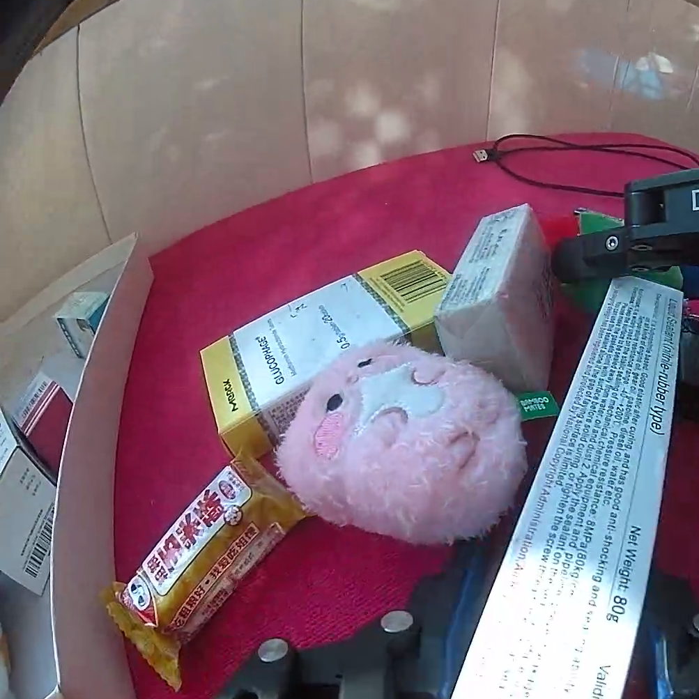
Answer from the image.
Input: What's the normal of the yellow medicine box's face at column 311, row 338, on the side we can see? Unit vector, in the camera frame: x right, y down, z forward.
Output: [-0.23, -0.74, -0.63]
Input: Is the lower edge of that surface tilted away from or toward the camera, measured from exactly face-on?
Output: toward
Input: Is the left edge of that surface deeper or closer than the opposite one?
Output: deeper
